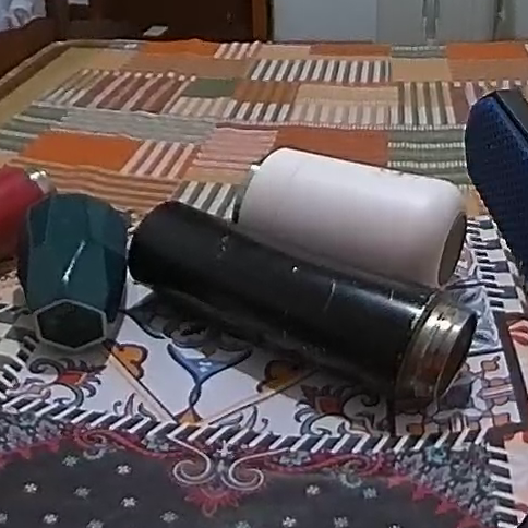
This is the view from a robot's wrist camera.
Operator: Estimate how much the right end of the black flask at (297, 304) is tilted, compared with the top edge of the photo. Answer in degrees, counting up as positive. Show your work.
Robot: Ends: right (463, 364); left (134, 229)
Result: -22
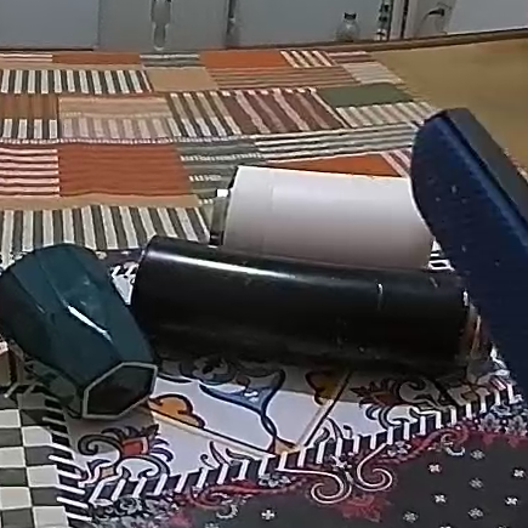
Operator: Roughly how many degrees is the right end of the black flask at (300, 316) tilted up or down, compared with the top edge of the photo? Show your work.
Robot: Ends: right (473, 327); left (128, 290)
Result: down by 6°
